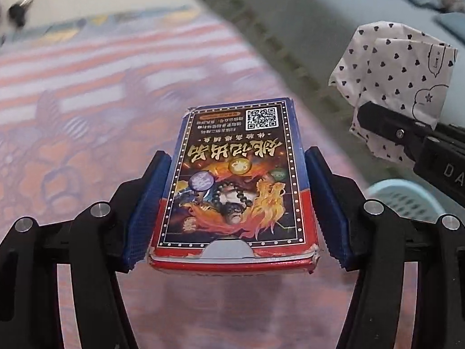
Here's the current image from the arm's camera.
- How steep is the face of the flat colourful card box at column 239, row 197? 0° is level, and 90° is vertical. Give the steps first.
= Normal (right, down, forward): (-0.17, -0.63, -0.76)
Up: (0.21, -0.49, -0.85)
Result: 24 degrees
